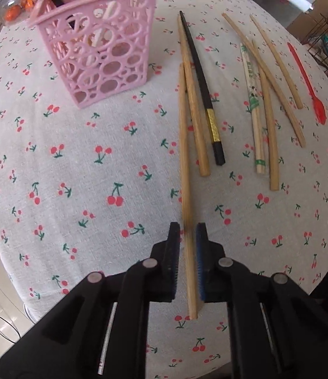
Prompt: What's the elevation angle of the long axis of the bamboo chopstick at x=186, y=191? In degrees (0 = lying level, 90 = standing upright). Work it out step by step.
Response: Ends: upper x=180, y=63; lower x=193, y=319
Axis, lower to upper (right, down, forward): x=-0.02, y=-0.98, z=0.18
Up: x=0.10, y=-0.12, z=-0.99
Result: 4 degrees

